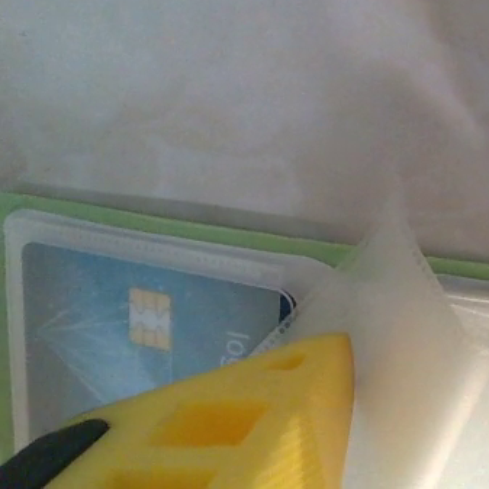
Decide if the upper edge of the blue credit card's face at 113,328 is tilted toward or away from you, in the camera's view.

toward me

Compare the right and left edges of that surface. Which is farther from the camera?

the left edge

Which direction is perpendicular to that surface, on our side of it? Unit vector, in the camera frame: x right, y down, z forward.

(-0.54, 0.29, -0.79)

